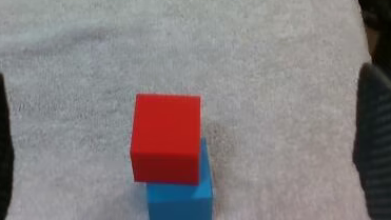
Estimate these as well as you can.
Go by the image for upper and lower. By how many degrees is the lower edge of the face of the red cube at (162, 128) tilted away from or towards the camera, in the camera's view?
towards the camera by 28°
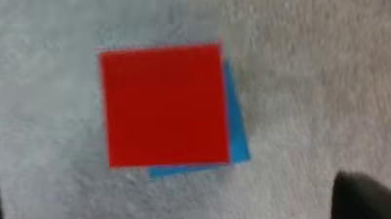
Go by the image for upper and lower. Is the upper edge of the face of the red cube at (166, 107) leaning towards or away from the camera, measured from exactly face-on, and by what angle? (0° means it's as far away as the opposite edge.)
towards the camera by 8°
